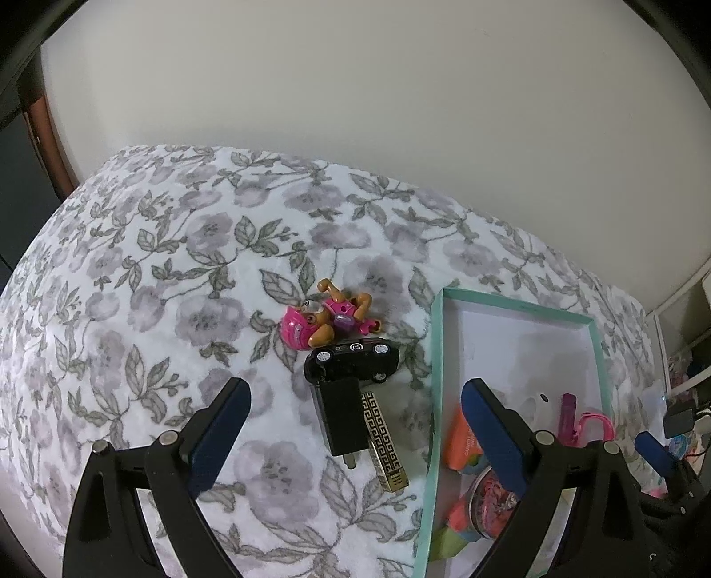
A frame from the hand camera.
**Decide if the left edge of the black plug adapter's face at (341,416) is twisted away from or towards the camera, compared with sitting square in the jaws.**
Towards

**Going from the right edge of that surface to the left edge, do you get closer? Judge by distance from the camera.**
Yes

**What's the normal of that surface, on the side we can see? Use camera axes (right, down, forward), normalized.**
(0.22, -0.29, -0.93)

